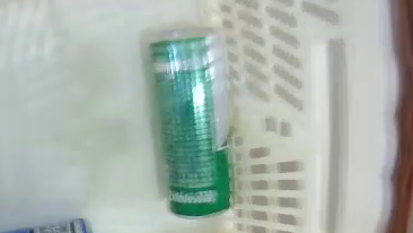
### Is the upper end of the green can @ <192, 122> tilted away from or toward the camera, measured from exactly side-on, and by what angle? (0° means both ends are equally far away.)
toward the camera by 11 degrees

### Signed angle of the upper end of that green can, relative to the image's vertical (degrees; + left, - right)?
5

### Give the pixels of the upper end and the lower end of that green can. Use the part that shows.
<181, 29> and <199, 216>

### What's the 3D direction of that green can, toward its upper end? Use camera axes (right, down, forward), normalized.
x=-0.07, y=-0.98, z=-0.17

